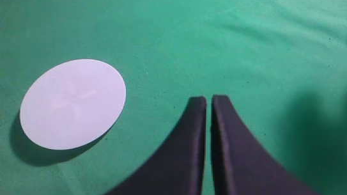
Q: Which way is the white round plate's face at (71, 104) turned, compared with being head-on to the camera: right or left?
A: Left.
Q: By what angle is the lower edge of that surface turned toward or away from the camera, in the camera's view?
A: 31 degrees toward.
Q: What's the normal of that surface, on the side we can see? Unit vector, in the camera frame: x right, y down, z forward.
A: [-0.11, -0.48, -0.87]
